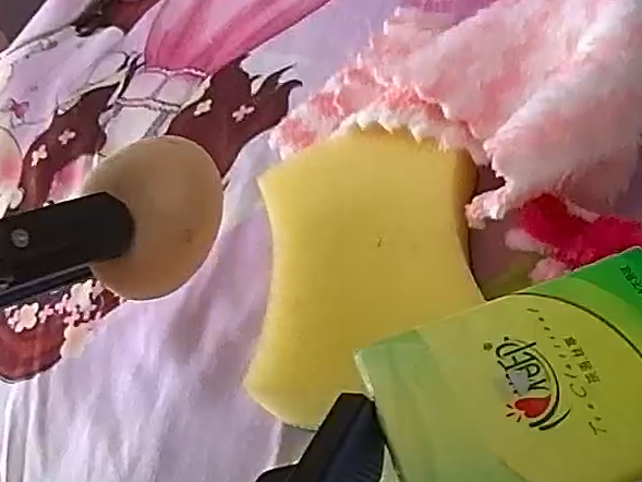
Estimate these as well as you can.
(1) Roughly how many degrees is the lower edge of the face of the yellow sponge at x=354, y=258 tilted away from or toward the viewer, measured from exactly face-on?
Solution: Toward the viewer by 33 deg.
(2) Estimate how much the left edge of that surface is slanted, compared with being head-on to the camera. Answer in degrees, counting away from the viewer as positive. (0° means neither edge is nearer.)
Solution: 27
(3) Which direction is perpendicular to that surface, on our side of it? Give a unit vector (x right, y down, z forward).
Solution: x=-0.42, y=-0.53, z=-0.74
